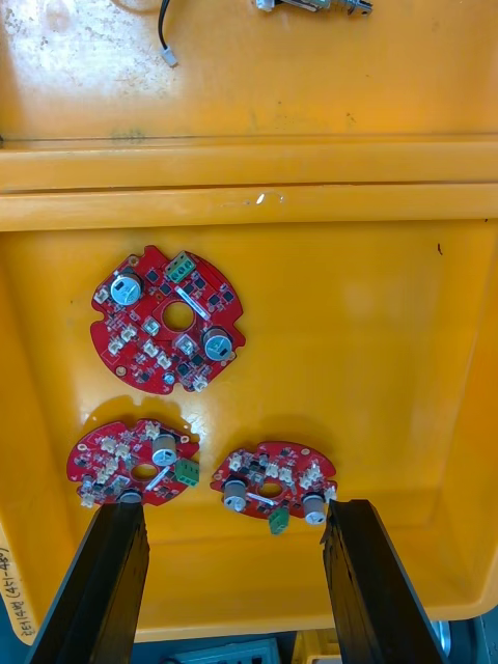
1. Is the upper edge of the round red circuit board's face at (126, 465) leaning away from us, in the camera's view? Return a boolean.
false
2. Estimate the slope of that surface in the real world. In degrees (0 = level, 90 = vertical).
6°
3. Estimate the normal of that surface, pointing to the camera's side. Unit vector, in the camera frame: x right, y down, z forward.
x=0.18, y=0.41, z=-0.89
